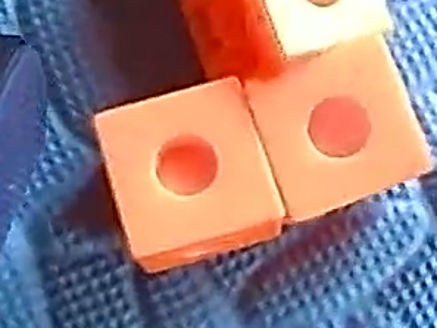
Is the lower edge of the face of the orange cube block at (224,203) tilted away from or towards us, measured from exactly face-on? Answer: Towards
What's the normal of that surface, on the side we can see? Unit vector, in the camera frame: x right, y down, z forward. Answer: x=-0.01, y=-0.21, z=-0.98
